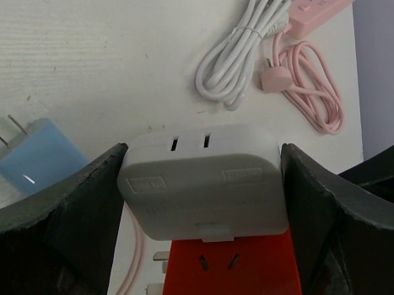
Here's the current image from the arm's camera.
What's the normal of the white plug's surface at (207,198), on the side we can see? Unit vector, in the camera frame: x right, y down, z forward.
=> [-0.08, 0.69, -0.72]
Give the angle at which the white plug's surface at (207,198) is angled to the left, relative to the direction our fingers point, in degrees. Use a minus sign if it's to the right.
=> 2
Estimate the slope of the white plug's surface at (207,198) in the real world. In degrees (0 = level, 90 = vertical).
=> 56 deg
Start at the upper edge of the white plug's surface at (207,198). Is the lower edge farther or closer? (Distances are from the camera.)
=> Farther
